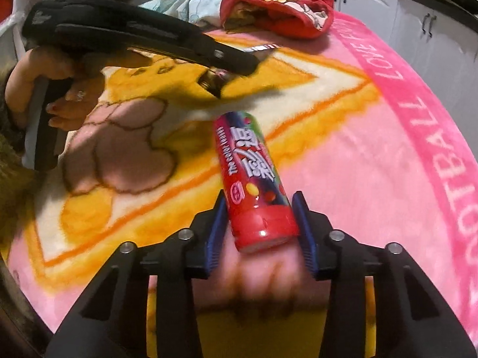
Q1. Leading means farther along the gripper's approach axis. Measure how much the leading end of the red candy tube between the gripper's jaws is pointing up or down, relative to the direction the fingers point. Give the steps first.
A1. Ends: upper x=228, y=112; lower x=273, y=246
Axis, lower to upper (right, down, forward): [-0.25, -0.84, 0.49]
Fingers: [0.10, -0.40, 0.91]
Result: 37 deg up

